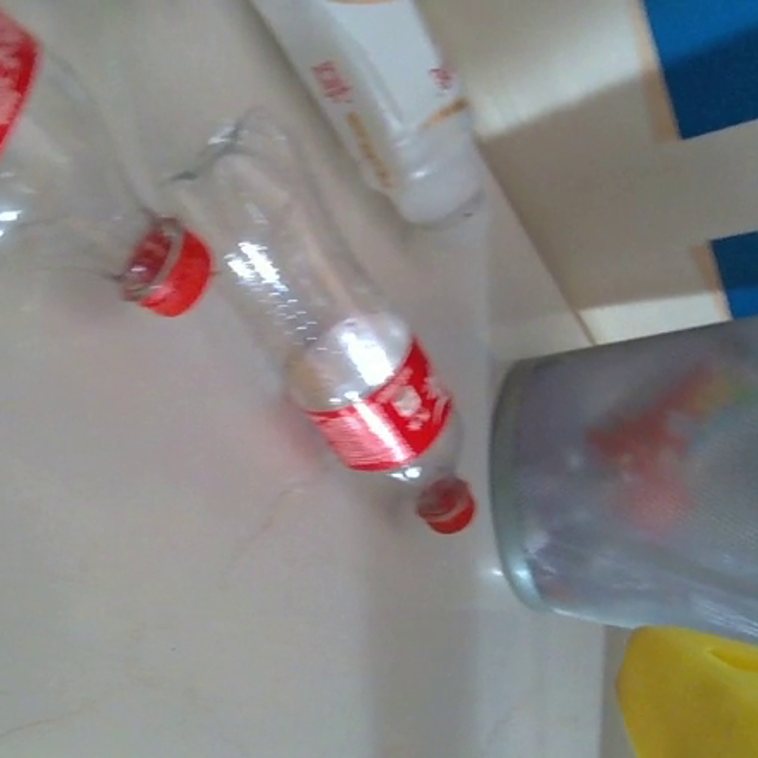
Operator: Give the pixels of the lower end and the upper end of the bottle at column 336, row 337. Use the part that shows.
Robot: column 465, row 527 and column 203, row 144
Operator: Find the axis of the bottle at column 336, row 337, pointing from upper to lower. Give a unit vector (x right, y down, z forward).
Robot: (0.46, 0.70, 0.55)
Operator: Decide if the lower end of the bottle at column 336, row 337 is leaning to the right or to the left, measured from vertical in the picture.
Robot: to the right
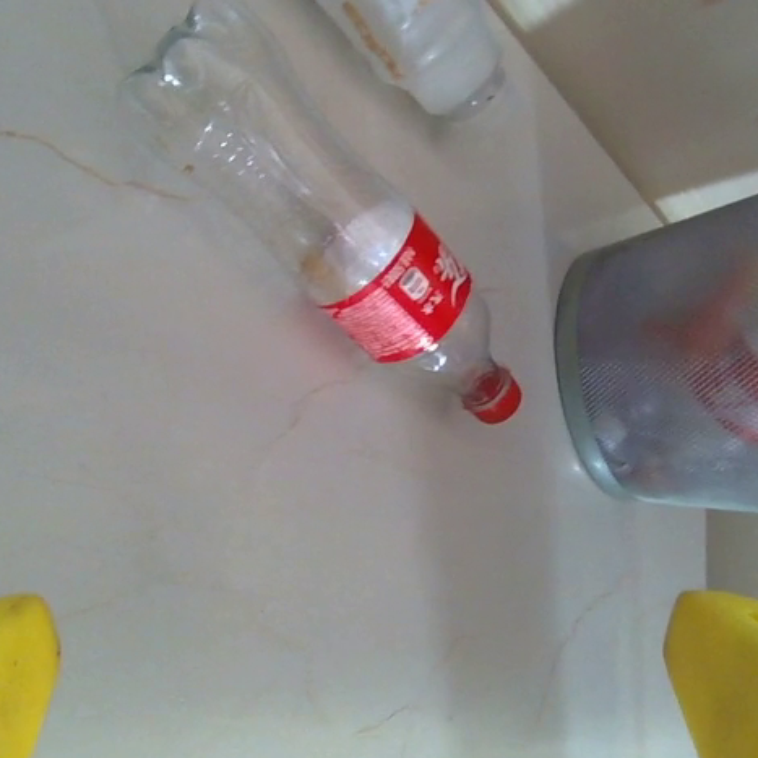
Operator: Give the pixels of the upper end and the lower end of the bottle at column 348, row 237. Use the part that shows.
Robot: column 159, row 42 and column 514, row 411
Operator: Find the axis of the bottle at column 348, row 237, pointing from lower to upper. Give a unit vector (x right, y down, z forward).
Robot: (-0.63, -0.57, -0.53)
